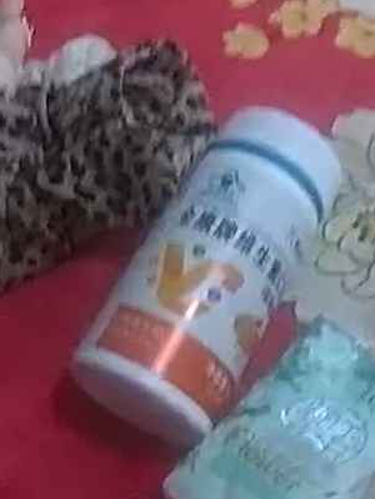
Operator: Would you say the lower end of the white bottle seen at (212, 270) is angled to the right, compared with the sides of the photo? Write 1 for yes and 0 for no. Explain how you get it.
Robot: Ends: lower (129, 422); upper (303, 121)
Result: 0
